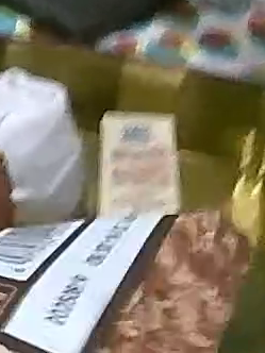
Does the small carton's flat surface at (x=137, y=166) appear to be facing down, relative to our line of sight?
no
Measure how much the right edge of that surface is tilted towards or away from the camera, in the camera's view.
4° away
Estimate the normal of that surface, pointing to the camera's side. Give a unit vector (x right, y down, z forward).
(0.05, -0.72, -0.69)
